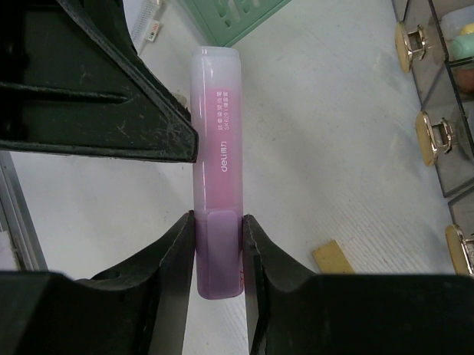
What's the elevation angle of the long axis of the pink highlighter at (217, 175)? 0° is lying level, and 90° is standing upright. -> 14°
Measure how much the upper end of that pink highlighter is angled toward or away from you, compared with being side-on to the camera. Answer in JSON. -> {"direction": "away", "degrees": 3}
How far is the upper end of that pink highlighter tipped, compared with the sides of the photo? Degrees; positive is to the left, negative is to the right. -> 1
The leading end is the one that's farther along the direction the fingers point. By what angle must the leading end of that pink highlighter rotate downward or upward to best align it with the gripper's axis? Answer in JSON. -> {"turn": "down", "degrees": 39}
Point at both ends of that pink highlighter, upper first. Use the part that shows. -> (216, 47) and (219, 299)
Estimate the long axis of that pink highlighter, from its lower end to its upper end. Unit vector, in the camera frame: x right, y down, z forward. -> [-0.01, -1.00, 0.03]
